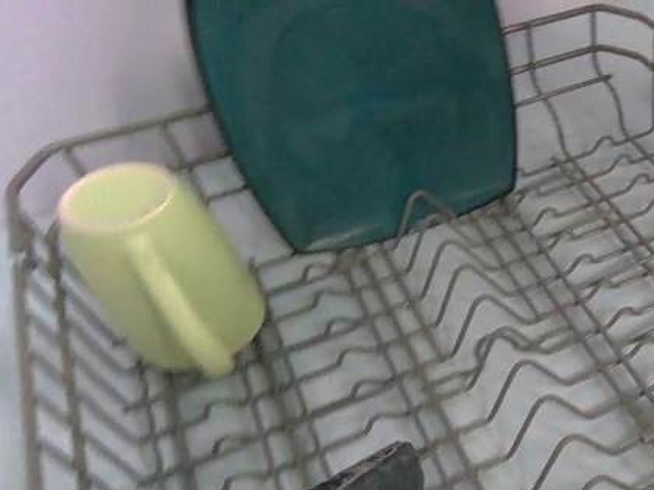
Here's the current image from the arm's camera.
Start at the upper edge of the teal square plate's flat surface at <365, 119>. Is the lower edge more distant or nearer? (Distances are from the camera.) more distant
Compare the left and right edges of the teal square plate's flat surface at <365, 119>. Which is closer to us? left
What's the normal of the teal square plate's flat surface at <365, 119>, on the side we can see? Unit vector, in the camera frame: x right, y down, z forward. (0.19, 0.52, -0.84)
